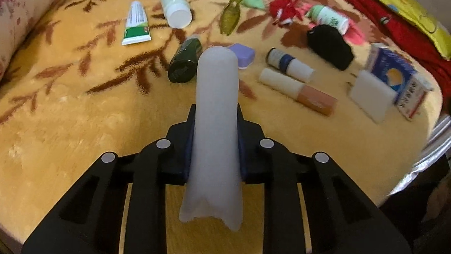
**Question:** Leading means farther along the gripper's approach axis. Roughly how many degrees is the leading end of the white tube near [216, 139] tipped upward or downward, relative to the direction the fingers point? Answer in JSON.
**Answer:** {"direction": "up", "degrees": 34}

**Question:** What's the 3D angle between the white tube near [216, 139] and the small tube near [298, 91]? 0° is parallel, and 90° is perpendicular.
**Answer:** 49°

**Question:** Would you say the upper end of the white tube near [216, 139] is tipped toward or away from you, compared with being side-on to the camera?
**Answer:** Away

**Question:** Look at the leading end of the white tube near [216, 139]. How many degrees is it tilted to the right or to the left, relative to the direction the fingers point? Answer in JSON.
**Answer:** {"direction": "right", "degrees": 2}

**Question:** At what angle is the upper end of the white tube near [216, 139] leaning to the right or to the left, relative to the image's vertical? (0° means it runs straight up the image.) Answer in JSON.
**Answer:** {"direction": "right", "degrees": 2}

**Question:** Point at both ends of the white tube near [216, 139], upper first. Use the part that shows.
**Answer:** [218, 46] and [213, 230]

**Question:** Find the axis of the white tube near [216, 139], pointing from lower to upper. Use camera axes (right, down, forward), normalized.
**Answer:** (0.00, -0.93, 0.36)

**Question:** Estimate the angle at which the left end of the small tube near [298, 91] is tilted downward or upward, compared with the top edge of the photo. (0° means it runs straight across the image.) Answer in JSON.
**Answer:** {"direction": "up", "degrees": 26}

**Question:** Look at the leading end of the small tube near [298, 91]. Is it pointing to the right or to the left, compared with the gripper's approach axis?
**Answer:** Left

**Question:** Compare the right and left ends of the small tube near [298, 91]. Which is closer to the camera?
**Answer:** Right

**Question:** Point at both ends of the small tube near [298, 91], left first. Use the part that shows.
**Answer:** [261, 73] and [334, 109]

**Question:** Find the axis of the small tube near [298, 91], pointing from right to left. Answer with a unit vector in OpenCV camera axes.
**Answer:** (-0.74, -0.54, 0.41)

